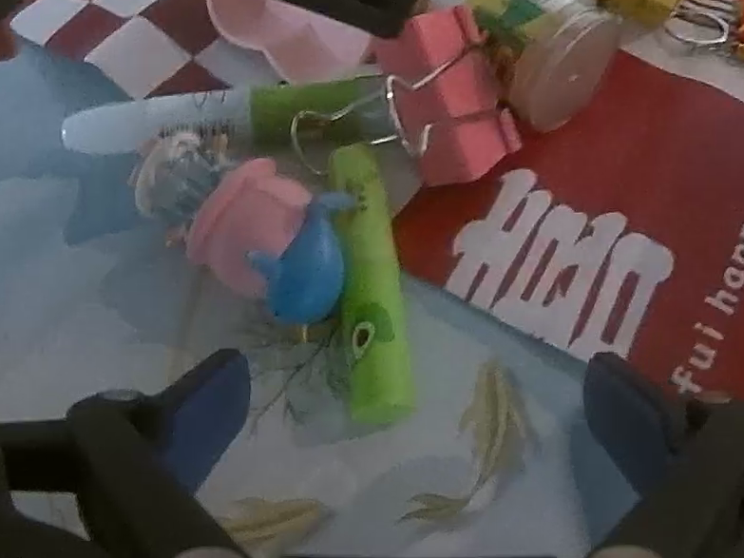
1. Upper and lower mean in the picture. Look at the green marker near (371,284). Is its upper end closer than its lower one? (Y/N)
N
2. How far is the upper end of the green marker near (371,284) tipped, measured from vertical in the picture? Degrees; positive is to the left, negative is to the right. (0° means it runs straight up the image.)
5
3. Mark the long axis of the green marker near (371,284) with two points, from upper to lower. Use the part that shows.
(361,144) and (383,425)
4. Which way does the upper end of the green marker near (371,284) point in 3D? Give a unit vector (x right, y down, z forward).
x=-0.07, y=-0.90, z=0.44
